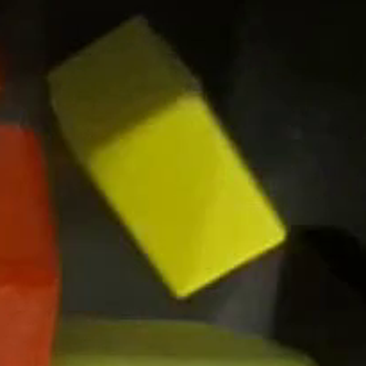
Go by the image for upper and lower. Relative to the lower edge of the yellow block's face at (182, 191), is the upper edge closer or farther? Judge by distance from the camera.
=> closer
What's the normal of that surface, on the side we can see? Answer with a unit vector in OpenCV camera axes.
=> [0.04, 0.37, -0.93]
